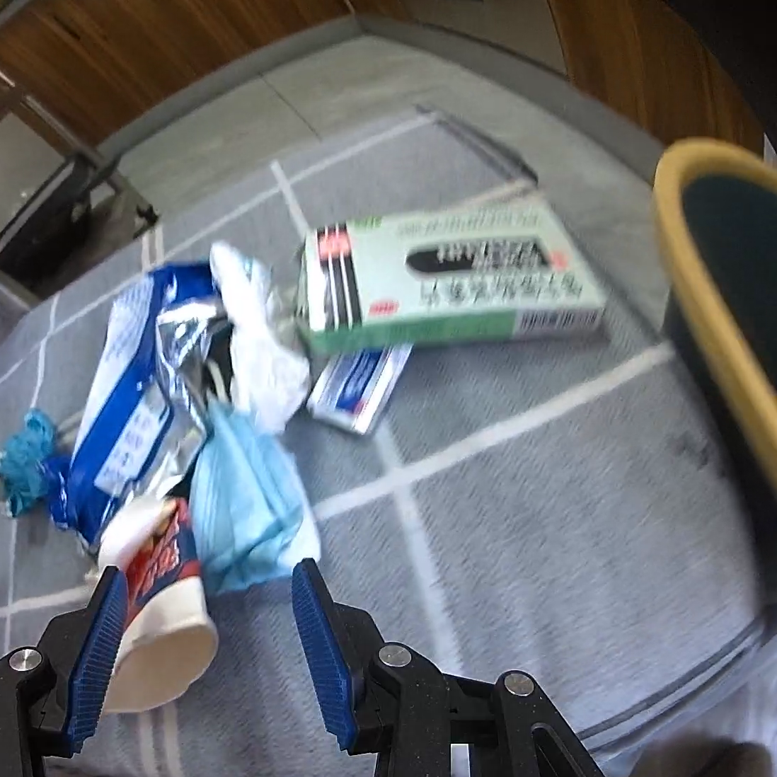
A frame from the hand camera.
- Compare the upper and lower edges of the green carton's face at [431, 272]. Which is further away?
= upper
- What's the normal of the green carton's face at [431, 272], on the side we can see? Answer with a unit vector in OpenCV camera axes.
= [-0.08, -0.56, -0.83]
